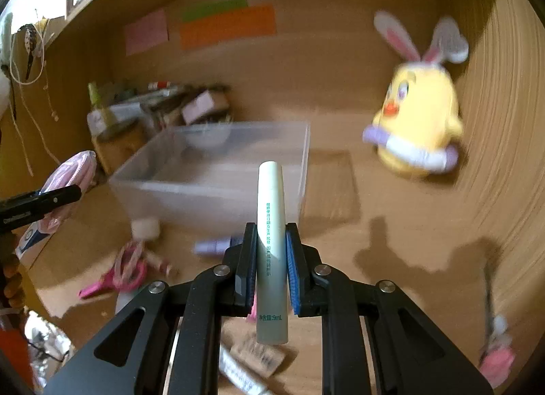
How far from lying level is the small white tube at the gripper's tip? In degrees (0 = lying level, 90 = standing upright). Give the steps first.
Ends: upper <269, 161>; lower <273, 344>
Axis, lower to upper (right, down, forward): [-0.03, -0.92, 0.40]
Up: [-0.09, -0.74, -0.67]
Result: 24°.
